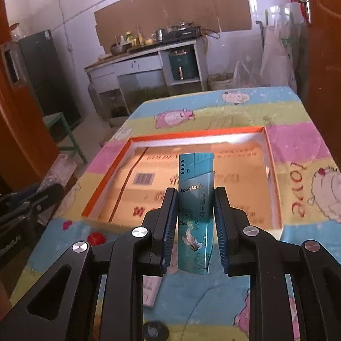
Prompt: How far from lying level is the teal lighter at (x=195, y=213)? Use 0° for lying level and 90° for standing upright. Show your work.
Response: Ends: lower (x=195, y=274); upper (x=195, y=152)
Axis, upper to lower (right, down, forward): [-0.04, 0.96, -0.29]
Up: [-0.26, -0.73, -0.63]
Result: 30 degrees

